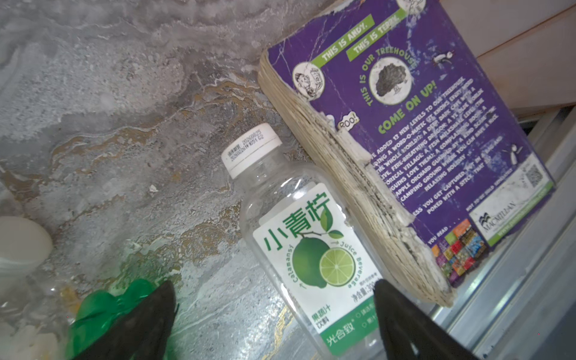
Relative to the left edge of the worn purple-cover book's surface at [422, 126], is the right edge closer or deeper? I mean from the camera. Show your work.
Normal (right, down, forward): (0.15, 0.01, -0.99)
Result: deeper

